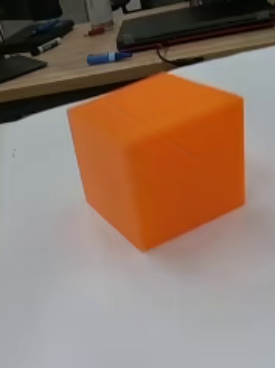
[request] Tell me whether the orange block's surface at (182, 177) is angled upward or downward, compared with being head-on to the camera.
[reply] down
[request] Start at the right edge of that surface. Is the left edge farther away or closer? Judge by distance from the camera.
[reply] closer
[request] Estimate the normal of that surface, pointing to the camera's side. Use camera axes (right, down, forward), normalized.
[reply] [0.51, 0.37, -0.77]
